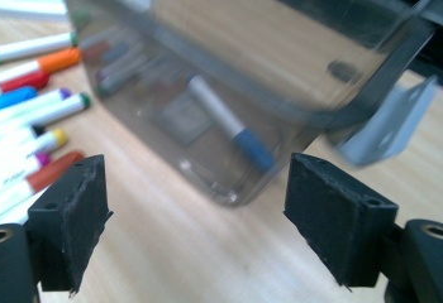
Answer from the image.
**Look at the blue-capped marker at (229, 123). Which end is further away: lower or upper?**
Lower

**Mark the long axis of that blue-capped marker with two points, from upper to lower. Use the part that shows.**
(188, 79) and (270, 168)

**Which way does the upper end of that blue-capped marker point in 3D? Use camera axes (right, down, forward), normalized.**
(-0.66, -0.71, -0.25)

